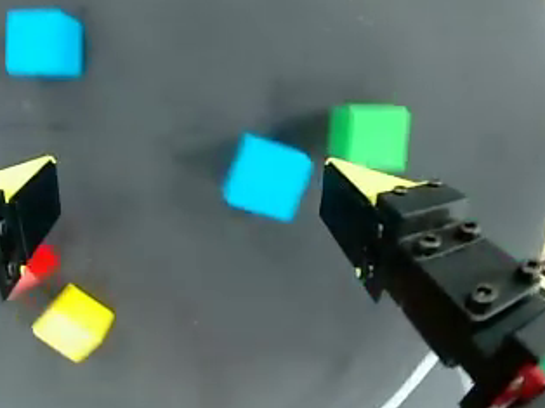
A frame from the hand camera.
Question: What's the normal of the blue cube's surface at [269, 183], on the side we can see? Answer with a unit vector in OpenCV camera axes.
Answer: (0.16, 0.29, -0.94)

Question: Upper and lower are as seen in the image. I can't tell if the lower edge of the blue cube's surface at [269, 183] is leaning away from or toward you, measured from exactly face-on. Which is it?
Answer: Away from me.

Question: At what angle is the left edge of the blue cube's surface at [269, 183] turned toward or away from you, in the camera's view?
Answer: 9° toward me.

